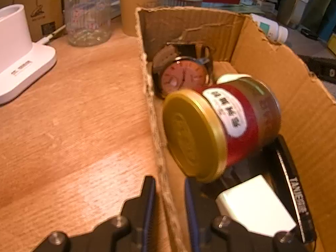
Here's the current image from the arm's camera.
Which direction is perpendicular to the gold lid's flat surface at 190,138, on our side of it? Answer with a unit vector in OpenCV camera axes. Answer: x=-0.84, y=0.32, z=-0.44
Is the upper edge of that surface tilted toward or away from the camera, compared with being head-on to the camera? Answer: toward the camera
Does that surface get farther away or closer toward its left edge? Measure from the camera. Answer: farther away
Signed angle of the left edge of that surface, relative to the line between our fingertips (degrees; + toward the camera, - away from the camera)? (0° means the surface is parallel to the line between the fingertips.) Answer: -58
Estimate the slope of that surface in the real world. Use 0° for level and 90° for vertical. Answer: 90°
